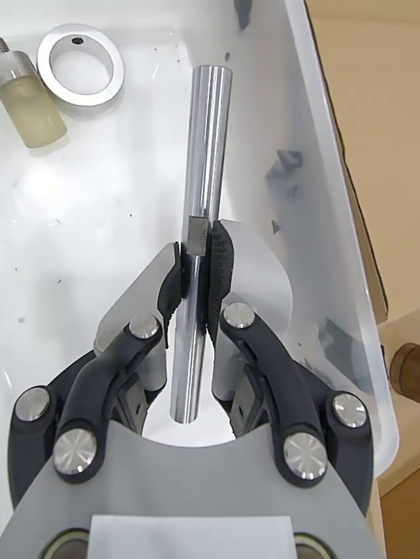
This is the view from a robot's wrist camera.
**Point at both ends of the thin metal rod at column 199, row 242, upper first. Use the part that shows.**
column 212, row 65 and column 182, row 423

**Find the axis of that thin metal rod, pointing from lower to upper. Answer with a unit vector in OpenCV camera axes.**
[0.09, -0.95, -0.29]

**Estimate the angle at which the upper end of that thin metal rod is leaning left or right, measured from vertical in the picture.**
right by 5 degrees

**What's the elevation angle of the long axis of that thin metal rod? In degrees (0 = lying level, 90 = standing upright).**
11 degrees

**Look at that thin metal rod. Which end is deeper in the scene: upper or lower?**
the lower end

